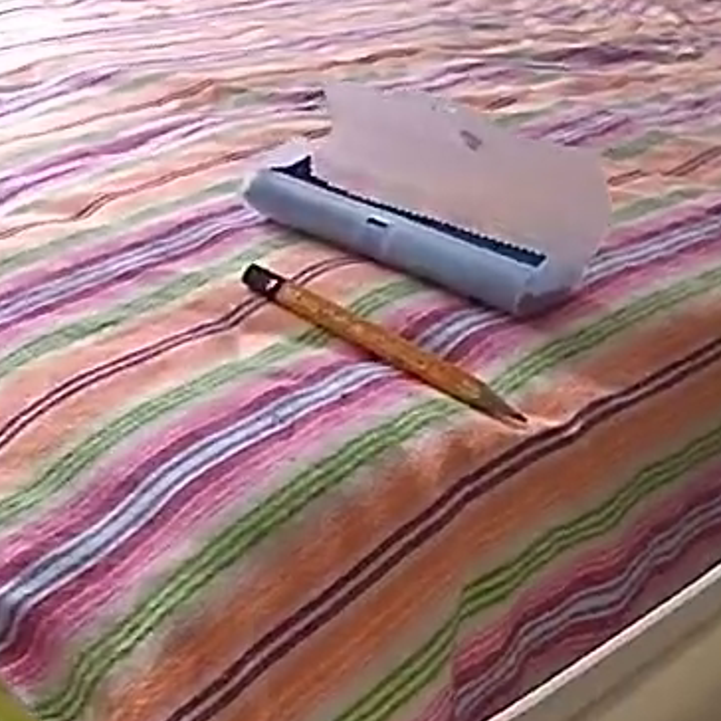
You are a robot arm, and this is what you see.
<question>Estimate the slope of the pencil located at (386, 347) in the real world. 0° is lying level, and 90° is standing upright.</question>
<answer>3°</answer>
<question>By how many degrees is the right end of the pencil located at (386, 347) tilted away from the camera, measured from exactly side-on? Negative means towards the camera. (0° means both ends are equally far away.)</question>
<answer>-35</answer>
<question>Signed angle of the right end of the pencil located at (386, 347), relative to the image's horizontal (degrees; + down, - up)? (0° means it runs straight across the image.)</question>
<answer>28</answer>
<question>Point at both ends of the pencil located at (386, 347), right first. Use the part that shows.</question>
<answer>(528, 424) and (242, 273)</answer>
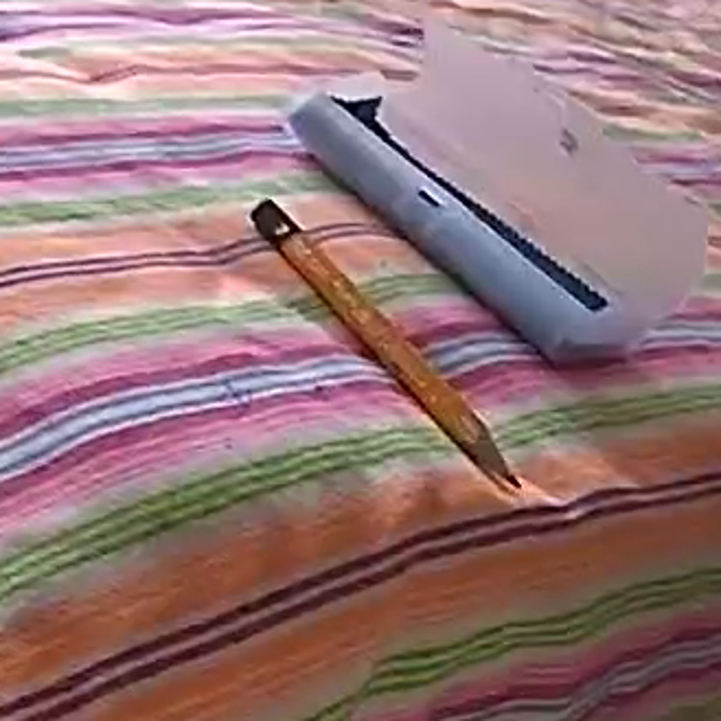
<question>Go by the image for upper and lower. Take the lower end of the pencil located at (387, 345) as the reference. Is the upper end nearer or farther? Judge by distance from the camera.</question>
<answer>farther</answer>
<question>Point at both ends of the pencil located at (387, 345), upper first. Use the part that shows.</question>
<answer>(254, 207) and (517, 486)</answer>
